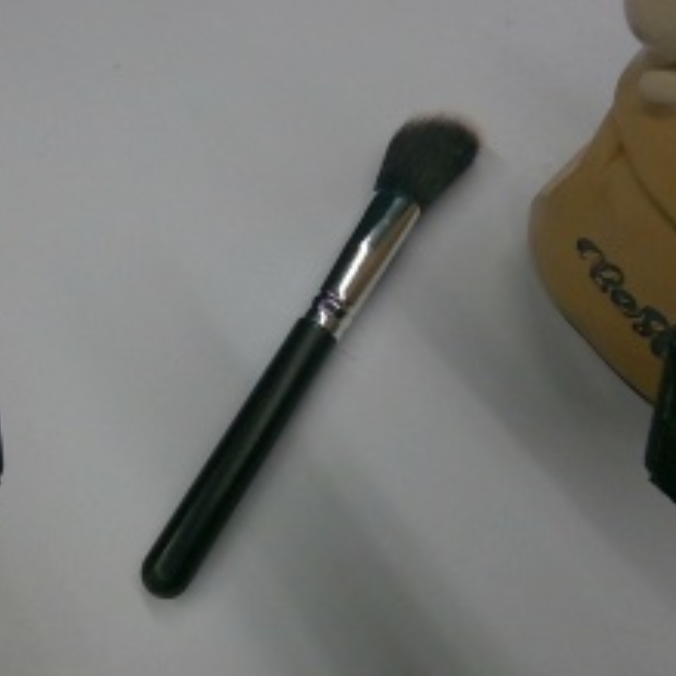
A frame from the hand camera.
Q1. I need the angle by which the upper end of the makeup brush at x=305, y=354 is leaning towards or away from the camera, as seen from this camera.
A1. 21 degrees away

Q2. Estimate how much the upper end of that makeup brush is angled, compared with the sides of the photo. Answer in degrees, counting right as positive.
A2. 32

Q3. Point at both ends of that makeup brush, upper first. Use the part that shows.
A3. x=452, y=118 and x=153, y=594

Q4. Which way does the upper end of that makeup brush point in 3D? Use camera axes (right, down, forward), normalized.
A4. [0.49, -0.80, 0.35]

